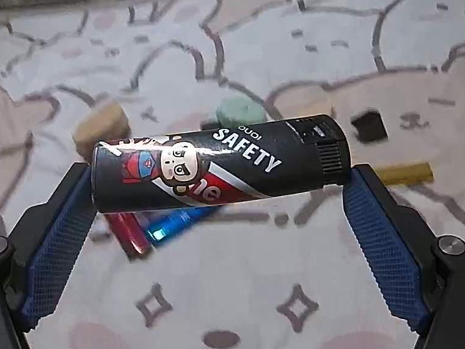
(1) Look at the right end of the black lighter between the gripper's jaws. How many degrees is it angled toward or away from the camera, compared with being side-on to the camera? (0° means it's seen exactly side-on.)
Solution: 1 deg away
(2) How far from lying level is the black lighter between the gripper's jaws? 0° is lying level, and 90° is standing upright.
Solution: 3 deg
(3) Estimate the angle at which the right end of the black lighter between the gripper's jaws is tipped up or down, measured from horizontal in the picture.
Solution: 8 deg up
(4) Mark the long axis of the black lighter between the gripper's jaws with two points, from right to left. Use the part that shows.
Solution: (347, 144) and (90, 181)
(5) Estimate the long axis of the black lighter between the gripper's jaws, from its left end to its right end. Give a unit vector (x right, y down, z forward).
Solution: x=0.99, y=-0.15, z=0.04
